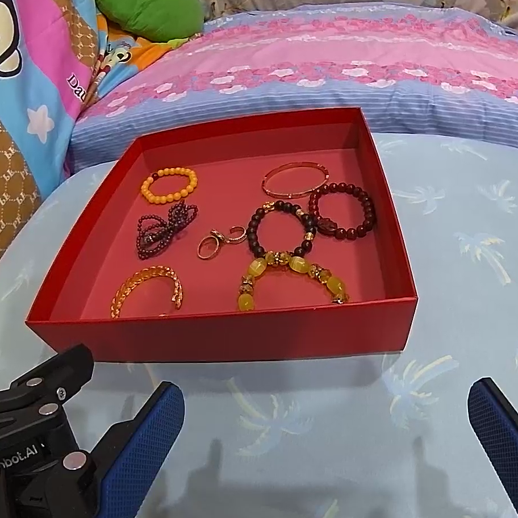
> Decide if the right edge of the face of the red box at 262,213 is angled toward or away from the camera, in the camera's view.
Toward.
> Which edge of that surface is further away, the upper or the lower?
Upper.
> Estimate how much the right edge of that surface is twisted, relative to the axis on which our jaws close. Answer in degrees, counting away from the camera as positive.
-3
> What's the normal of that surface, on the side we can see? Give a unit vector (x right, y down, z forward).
[-0.20, -0.69, -0.70]
